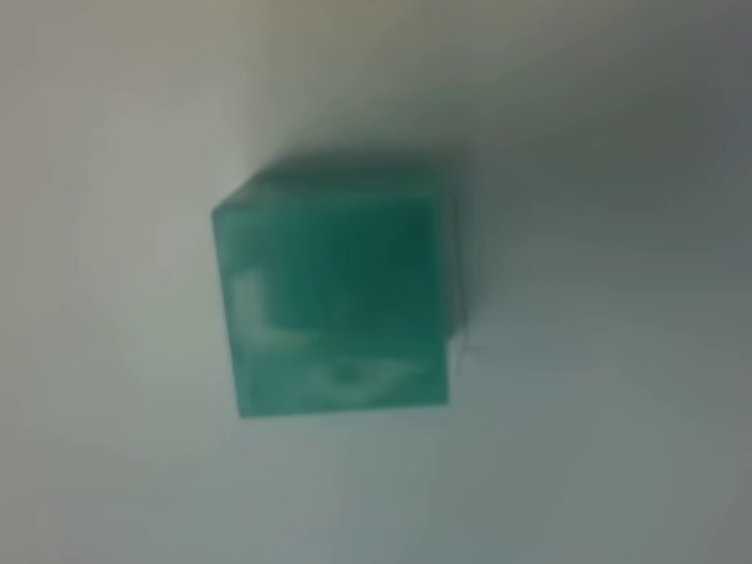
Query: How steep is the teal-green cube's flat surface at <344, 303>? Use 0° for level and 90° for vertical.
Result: 2°
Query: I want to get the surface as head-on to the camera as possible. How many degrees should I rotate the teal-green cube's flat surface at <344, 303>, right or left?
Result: turn it right by 2°
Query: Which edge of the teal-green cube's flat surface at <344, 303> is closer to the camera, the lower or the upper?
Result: upper
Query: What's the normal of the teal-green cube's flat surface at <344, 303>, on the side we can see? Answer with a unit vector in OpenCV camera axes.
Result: x=-0.01, y=0.20, z=-0.98
